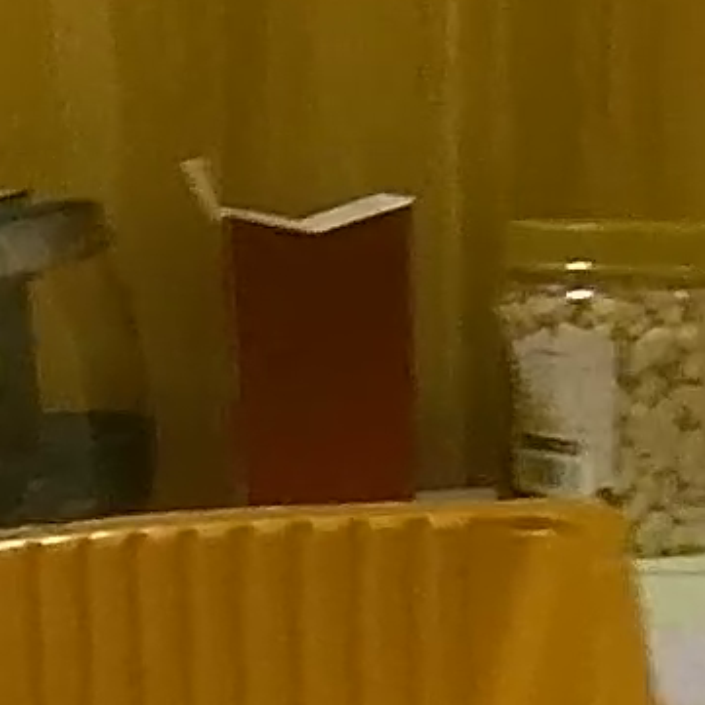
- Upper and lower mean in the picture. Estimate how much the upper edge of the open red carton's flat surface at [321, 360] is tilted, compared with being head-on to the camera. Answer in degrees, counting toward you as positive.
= 7
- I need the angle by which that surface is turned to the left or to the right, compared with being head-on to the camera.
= 1° right
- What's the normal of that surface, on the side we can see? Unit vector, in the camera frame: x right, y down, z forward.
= (0.04, 0.12, -0.99)
